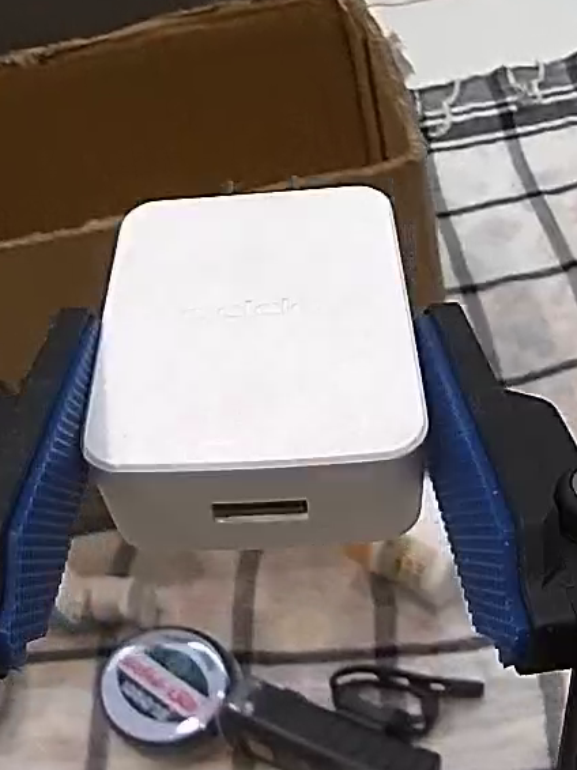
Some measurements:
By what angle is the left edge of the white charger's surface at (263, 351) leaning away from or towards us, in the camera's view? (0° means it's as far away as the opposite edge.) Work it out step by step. Normal (right, down, forward): x=-0.05, y=-0.51, z=-0.86
Result: 5 deg away from us
